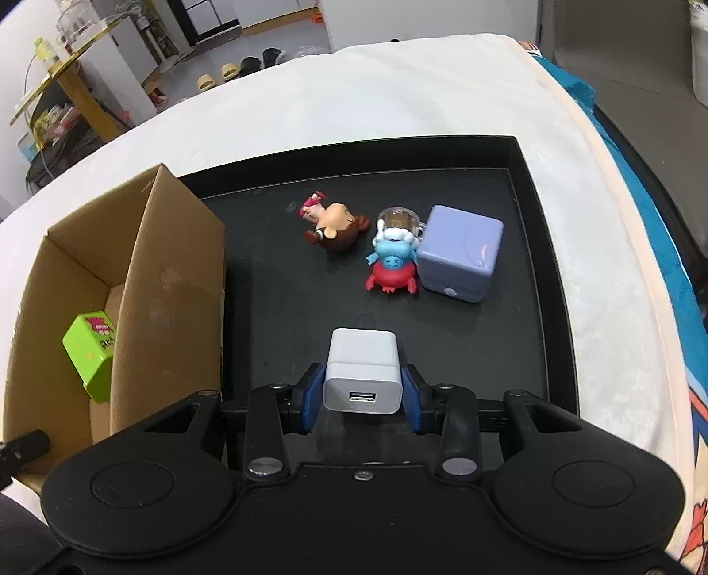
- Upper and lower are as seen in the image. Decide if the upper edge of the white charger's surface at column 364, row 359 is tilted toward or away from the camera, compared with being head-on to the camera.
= away
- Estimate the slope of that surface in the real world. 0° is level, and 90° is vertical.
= 36 degrees
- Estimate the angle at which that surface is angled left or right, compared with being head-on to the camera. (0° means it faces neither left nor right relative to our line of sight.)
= 3 degrees right
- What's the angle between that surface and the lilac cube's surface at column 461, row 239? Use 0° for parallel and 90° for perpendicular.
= 38 degrees
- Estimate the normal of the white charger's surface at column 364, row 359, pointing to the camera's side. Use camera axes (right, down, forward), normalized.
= [0.02, -0.87, -0.49]
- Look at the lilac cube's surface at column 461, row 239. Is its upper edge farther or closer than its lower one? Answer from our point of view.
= farther
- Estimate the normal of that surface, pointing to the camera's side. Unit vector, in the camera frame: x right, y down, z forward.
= [-0.24, -0.43, -0.87]
